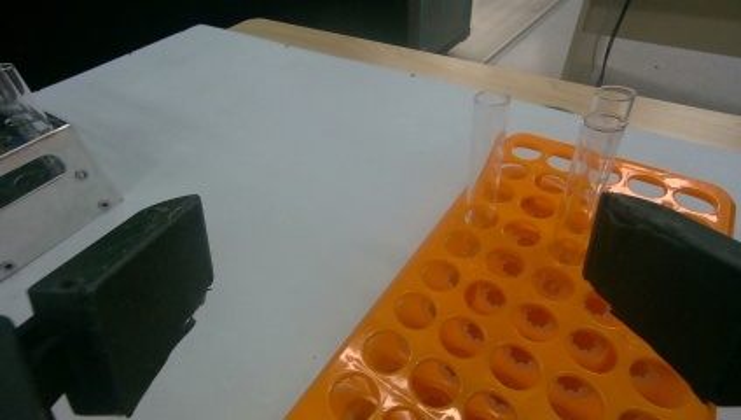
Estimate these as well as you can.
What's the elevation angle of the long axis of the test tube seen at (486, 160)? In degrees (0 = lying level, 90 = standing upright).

87°.

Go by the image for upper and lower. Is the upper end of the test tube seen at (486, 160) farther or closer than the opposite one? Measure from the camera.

Closer.

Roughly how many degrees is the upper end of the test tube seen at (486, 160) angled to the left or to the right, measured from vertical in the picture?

6° to the right.

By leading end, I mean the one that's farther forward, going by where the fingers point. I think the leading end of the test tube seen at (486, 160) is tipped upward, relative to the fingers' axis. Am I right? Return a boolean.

False

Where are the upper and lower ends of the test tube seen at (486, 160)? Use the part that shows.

(493, 92) and (478, 225)

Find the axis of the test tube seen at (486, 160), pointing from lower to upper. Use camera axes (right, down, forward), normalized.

x=-0.13, y=-0.70, z=-0.71

